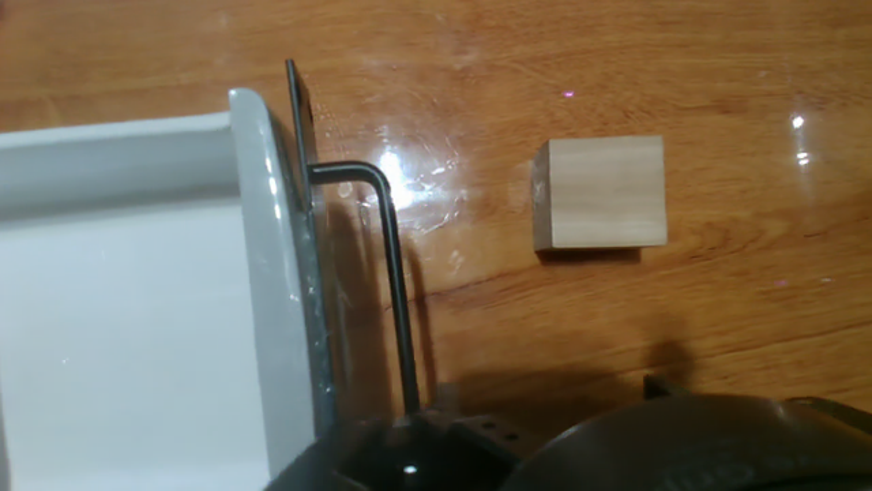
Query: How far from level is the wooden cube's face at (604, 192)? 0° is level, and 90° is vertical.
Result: 0°
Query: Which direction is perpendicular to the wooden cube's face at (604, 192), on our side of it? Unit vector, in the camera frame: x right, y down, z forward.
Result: (0.03, -0.04, -1.00)
